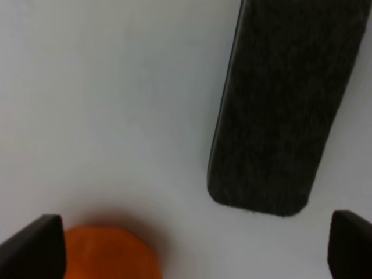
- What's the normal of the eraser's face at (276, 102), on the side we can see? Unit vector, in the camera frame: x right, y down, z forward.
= x=-0.04, y=0.40, z=-0.91
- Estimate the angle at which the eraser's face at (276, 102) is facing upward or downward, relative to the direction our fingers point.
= Downward by 1°
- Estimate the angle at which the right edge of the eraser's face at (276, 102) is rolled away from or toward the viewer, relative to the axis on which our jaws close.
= Toward the viewer by 4°
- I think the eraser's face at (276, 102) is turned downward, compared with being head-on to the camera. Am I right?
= Yes
